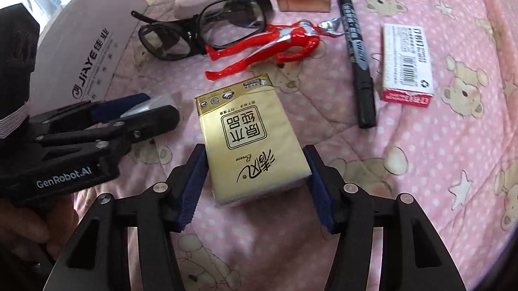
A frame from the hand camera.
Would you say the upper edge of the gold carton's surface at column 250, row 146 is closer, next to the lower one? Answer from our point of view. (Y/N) N
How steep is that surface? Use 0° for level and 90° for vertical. 9°
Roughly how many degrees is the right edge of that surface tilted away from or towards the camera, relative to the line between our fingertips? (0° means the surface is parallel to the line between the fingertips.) 10° towards the camera
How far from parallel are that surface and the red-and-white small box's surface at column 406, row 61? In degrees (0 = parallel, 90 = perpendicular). 16°
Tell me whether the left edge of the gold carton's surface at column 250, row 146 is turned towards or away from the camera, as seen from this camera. Away from the camera
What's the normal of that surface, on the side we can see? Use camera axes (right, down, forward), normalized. x=-0.15, y=-0.33, z=-0.93
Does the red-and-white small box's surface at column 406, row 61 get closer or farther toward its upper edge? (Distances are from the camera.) Farther
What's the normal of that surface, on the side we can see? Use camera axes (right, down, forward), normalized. x=-0.41, y=-0.36, z=-0.84
